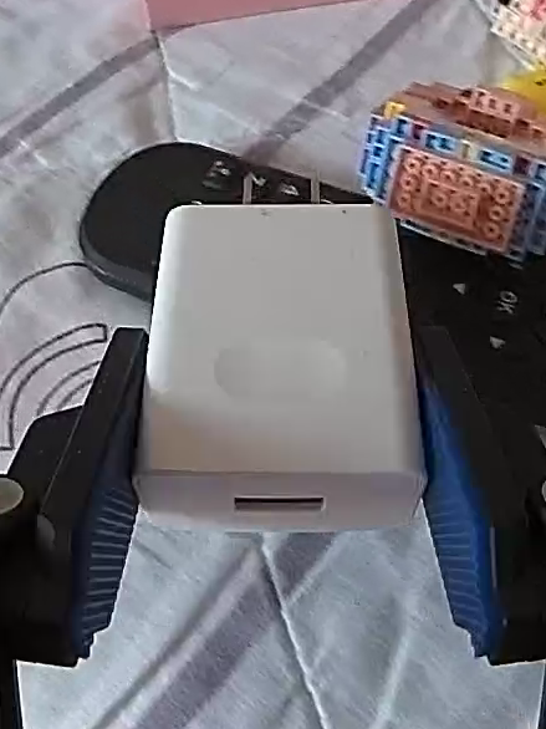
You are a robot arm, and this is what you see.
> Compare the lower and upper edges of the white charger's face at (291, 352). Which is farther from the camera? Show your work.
Normal (right, down, forward): [-0.03, -0.55, -0.83]
Result: upper
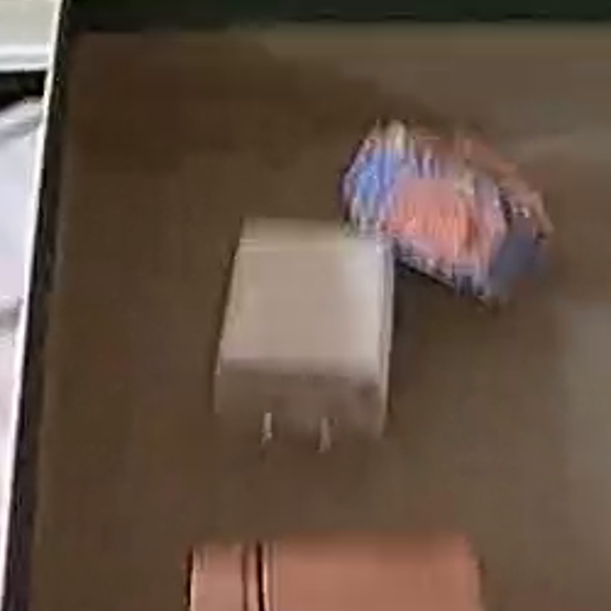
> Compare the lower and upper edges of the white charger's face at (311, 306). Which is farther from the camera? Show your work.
Normal (right, down, forward): [-0.04, -0.74, -0.67]
Result: upper
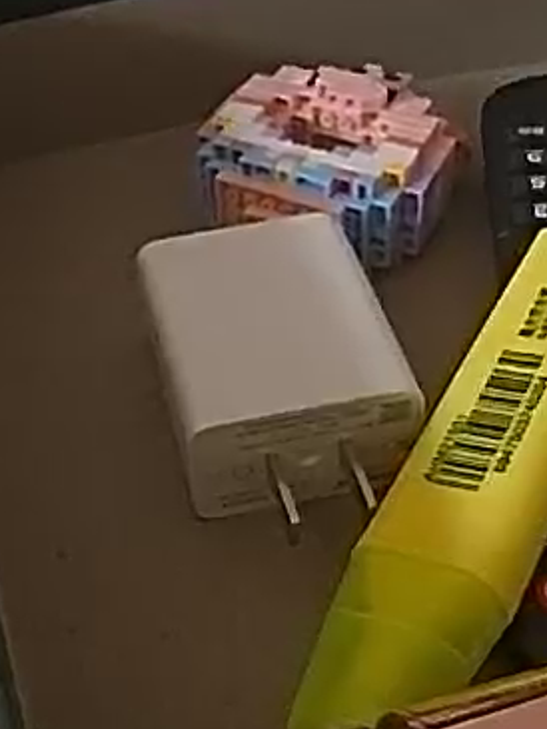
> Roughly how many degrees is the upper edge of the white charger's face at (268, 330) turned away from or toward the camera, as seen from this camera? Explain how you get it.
Normal (right, down, forward): [-0.03, -0.71, -0.70]
Result: away by 47 degrees
